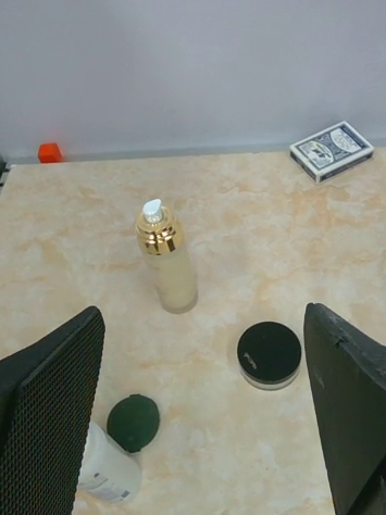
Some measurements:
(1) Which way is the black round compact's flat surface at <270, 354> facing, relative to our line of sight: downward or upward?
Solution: up
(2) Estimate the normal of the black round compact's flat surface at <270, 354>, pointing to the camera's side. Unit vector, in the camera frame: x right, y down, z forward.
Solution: x=-0.15, y=-0.54, z=-0.83
